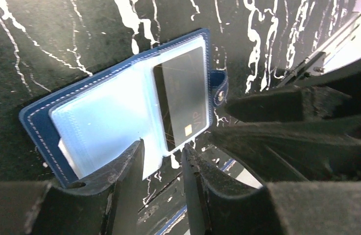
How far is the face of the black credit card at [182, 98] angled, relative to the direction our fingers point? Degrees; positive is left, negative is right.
-40

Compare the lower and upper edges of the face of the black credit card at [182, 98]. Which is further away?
lower

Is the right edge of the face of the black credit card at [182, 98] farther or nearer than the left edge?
farther

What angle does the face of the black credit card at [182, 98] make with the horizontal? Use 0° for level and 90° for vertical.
2 deg

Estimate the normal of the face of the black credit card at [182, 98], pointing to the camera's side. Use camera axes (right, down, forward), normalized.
(0.67, 0.36, -0.65)

